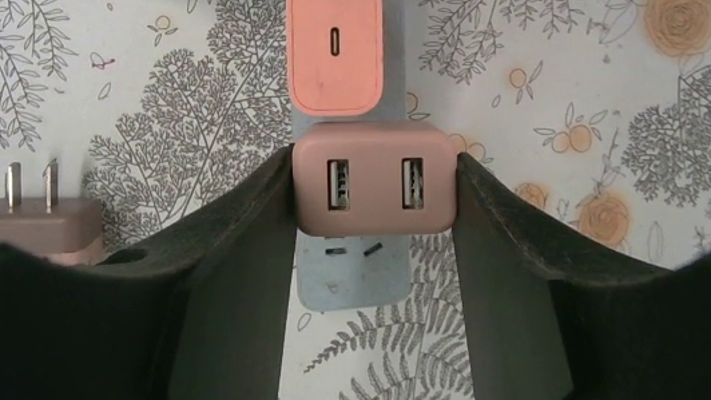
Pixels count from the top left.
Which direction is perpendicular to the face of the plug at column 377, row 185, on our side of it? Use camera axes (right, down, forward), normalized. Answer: (0.04, 0.19, -0.98)
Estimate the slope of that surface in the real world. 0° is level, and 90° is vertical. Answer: 5 degrees
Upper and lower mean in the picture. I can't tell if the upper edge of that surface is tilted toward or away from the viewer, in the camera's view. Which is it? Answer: toward
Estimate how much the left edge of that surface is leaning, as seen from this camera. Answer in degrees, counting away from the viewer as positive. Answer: -5
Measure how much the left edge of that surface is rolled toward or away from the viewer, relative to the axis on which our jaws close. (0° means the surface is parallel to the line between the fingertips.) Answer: toward by 5 degrees
